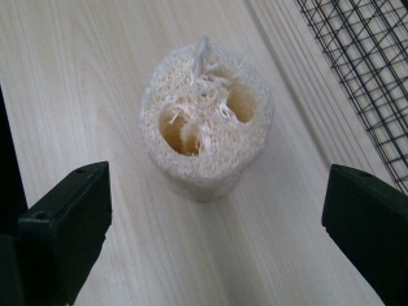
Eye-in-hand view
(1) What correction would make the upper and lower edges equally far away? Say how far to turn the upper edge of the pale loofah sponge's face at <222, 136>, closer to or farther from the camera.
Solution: turn it 7 degrees closer to the camera
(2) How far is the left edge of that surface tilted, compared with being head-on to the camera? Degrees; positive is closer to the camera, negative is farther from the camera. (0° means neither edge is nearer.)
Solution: 8
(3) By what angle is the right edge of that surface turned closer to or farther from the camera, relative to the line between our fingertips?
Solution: 1 degree farther
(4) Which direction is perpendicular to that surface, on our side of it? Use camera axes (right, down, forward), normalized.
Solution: x=0.08, y=-0.06, z=-0.99
